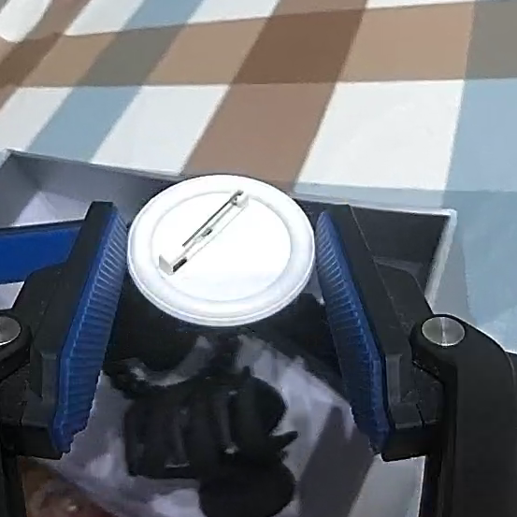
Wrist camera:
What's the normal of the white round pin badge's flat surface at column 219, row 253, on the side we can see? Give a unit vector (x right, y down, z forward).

(0.04, -0.39, -0.92)

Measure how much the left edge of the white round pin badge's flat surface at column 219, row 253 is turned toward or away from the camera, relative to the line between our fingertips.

Away from the camera by 1 degree.

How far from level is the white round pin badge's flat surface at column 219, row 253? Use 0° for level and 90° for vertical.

24 degrees.

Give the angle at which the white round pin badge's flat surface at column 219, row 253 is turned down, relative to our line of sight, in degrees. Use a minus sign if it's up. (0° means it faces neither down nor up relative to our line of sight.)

-24

